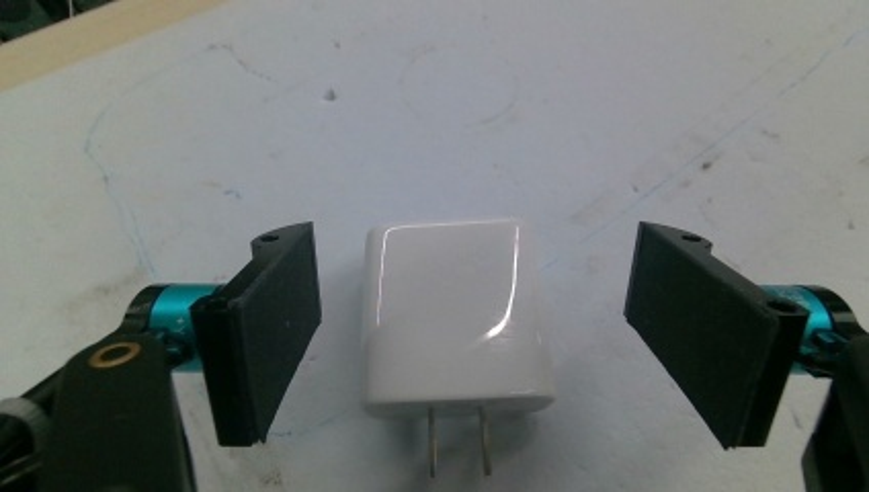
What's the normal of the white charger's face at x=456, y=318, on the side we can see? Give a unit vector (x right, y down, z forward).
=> [-0.03, -0.49, -0.87]
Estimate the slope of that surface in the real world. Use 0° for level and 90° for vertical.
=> 1 degree.
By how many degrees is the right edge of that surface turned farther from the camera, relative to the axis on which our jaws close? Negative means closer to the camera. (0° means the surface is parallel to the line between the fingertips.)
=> -2
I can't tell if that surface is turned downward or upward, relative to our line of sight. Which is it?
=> Upward.
